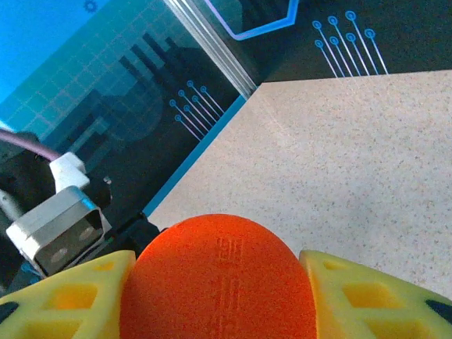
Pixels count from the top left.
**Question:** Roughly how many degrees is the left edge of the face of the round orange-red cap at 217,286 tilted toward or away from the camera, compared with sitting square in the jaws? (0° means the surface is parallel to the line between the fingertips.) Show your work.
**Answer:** Normal (right, down, forward): x=0.04, y=-0.55, z=-0.83
Line between the fingertips: x=1.00, y=-0.01, z=0.02
Result: Toward the camera by 2°

